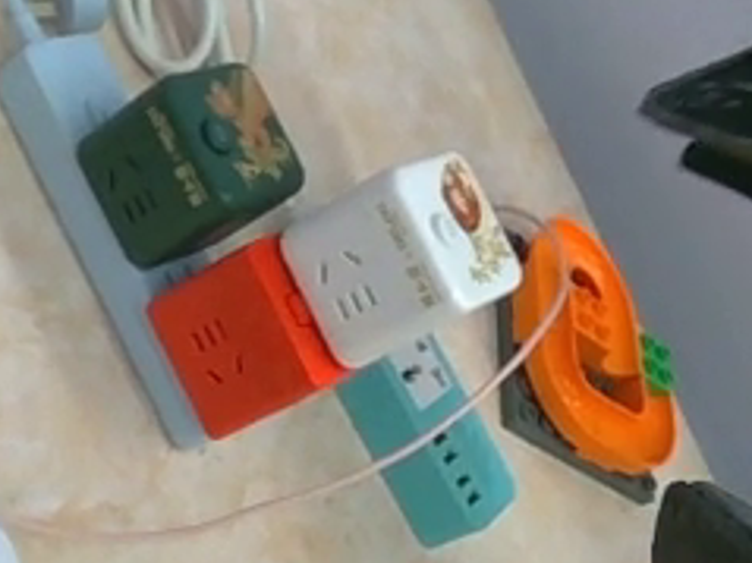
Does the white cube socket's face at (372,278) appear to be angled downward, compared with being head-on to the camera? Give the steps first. Normal (right, down, forward): [-0.48, 0.22, -0.85]
Result: yes
